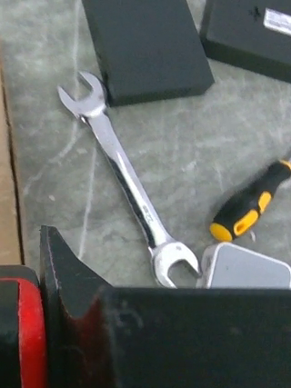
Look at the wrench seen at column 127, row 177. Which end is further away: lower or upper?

The upper end.

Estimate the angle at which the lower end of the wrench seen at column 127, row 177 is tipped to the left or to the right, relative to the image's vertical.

27° to the right.

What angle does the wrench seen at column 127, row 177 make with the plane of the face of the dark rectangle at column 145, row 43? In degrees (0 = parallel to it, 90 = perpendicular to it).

0°.

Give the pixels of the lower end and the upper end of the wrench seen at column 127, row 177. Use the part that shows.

column 181, row 284 and column 74, row 75

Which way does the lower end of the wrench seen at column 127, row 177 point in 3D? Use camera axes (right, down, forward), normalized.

(0.44, 0.89, -0.10)

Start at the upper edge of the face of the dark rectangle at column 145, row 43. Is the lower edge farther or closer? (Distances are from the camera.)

Closer.

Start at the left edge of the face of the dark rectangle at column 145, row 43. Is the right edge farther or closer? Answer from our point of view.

Farther.

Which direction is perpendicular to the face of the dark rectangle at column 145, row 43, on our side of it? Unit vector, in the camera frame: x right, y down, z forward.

(0.31, -0.26, -0.91)

